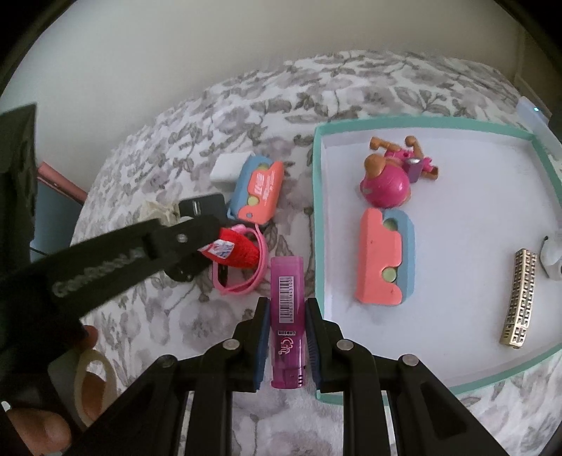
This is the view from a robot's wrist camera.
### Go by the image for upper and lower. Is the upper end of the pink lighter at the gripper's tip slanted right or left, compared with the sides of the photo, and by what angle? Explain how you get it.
Ends: upper x=286, y=256; lower x=288, y=388
Result: left by 1°

